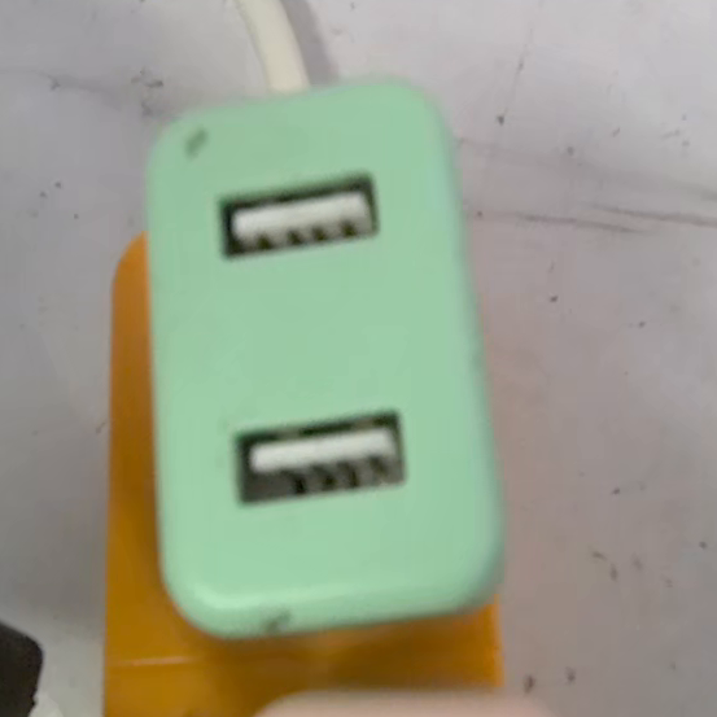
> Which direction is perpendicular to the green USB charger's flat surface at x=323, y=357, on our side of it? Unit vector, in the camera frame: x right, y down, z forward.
[-0.14, -0.25, -0.96]
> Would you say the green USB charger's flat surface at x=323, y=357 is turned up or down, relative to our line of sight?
up
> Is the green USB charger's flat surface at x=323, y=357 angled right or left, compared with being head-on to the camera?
left
